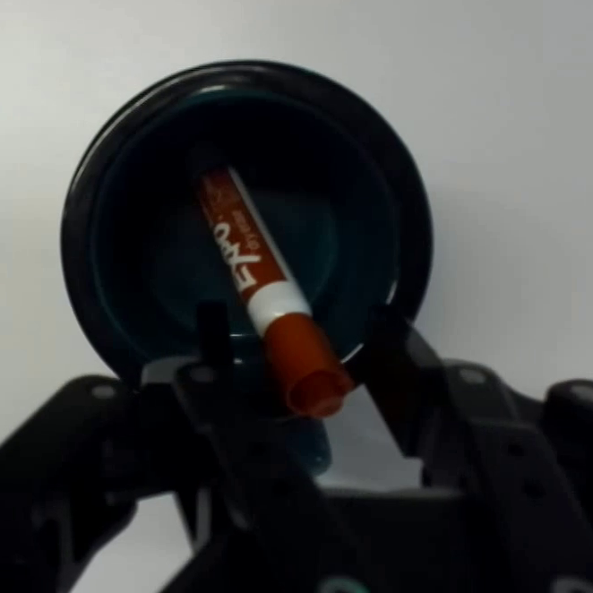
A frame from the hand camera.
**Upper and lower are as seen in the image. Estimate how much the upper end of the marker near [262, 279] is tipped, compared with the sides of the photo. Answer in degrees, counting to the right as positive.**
-25

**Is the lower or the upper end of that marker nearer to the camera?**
The lower end

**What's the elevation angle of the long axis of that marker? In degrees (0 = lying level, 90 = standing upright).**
47°

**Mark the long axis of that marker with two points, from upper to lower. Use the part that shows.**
[200, 147] and [327, 416]

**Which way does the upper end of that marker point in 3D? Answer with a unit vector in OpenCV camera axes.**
[-0.34, -0.69, 0.64]

